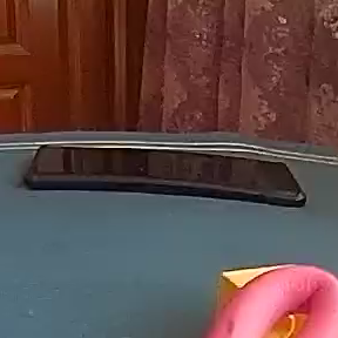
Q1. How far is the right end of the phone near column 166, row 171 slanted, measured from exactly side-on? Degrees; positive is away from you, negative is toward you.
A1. 1

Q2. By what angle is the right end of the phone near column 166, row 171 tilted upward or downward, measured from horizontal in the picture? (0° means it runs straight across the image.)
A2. 5 deg down.

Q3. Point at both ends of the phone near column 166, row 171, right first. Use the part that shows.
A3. column 306, row 189 and column 24, row 165

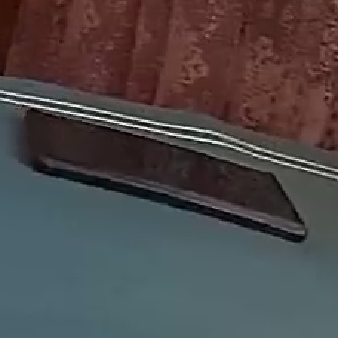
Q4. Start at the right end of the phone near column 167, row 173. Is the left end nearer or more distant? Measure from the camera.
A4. Nearer.

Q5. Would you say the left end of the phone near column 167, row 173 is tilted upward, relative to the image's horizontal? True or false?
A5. True.

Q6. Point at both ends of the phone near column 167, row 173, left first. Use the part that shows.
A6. column 20, row 136 and column 310, row 217

